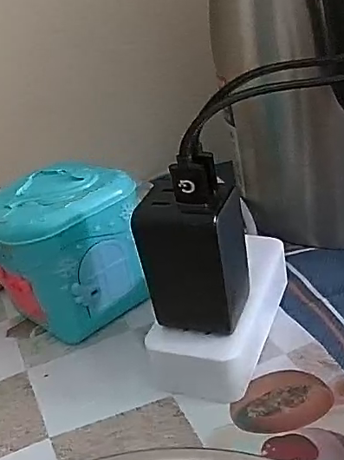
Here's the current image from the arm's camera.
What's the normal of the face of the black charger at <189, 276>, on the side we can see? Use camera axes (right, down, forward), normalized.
(-0.26, 0.51, -0.82)

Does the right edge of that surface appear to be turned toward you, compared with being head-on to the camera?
yes

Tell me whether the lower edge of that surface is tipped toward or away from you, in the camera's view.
away

